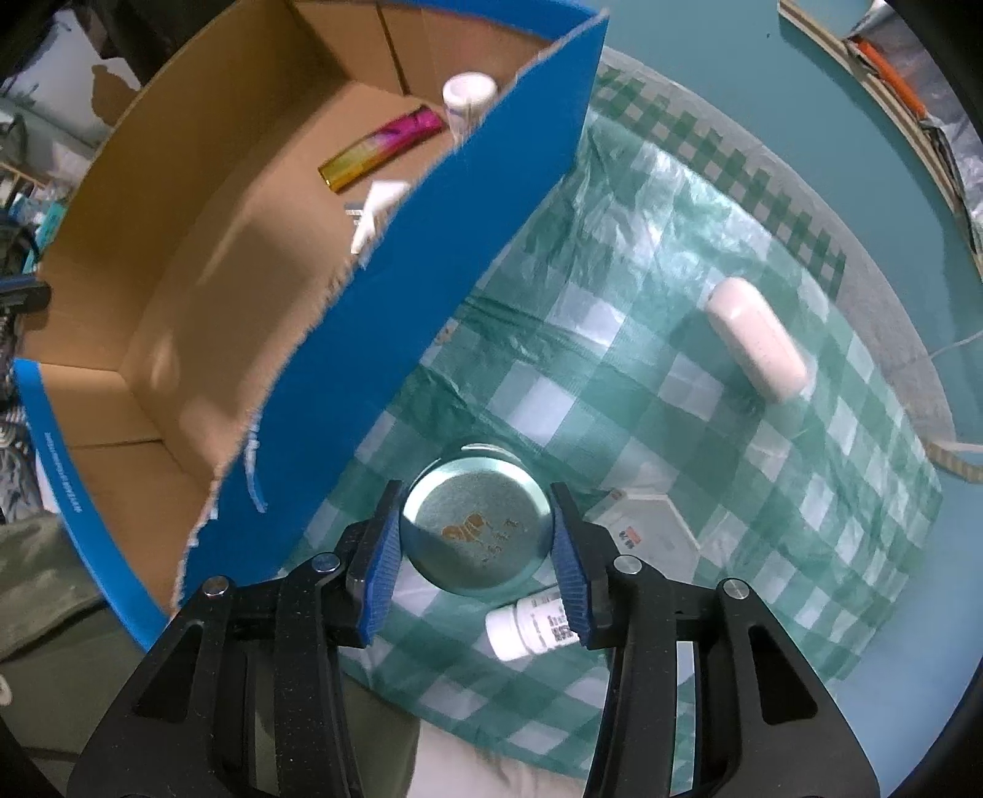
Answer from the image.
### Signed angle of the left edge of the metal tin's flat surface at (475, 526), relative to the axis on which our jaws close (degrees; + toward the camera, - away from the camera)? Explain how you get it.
Normal (right, down, forward): x=-0.02, y=-0.02, z=-1.00
Line between the fingertips: x=1.00, y=0.00, z=0.04
Result: -4

